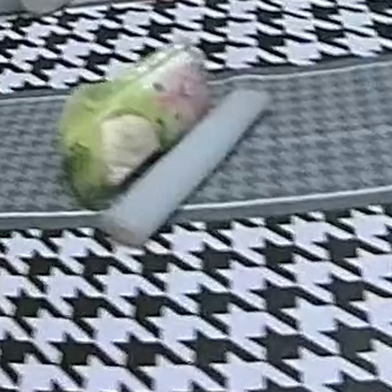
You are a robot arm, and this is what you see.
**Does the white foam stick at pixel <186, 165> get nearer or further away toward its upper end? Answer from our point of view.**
further away

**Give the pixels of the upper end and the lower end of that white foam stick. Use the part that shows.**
<260, 86> and <111, 242>

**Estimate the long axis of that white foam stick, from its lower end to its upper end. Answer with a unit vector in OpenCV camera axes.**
[0.55, -0.62, 0.56]

